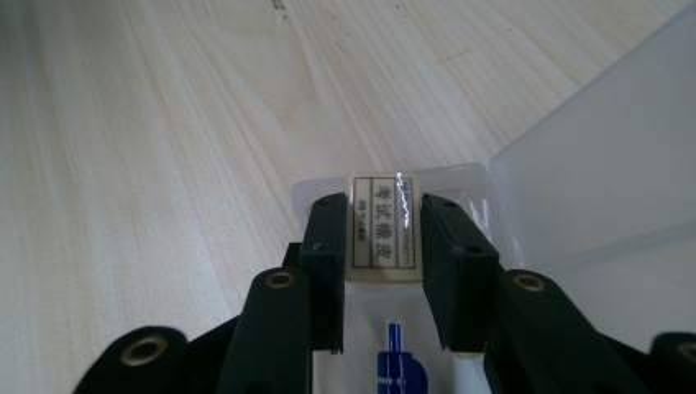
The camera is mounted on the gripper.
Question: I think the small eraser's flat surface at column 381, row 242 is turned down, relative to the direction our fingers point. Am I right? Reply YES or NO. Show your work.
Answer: Normal (right, down, forward): [-0.11, -0.16, -0.98]
Fingers: [-0.01, -0.31, 0.95]
Result: NO

